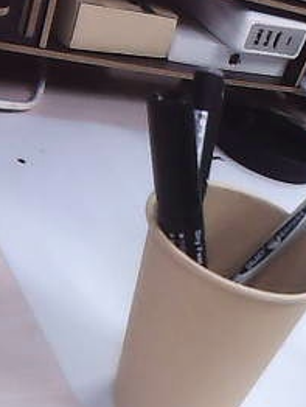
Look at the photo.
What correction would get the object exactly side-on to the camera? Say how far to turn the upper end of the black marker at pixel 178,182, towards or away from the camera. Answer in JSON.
{"turn": "away", "degrees": 21}
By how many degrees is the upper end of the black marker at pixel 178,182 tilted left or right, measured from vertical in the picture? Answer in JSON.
{"direction": "left", "degrees": 6}
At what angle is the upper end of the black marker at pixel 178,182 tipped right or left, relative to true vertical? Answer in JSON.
{"direction": "left", "degrees": 24}
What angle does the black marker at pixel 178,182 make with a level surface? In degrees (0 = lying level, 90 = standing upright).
66°
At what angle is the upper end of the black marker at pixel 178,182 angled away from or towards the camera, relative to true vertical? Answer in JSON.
{"direction": "away", "degrees": 3}
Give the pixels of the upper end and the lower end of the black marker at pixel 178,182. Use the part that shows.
169,94 and 186,266
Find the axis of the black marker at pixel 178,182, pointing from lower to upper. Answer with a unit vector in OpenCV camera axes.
x=-0.10, y=-0.92, z=-0.38
